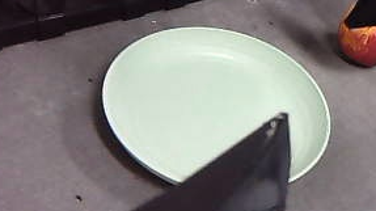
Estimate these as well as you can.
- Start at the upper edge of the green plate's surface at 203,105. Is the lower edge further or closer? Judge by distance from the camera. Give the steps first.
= Normal (right, down, forward): [0.22, -0.67, -0.71]
Result: closer
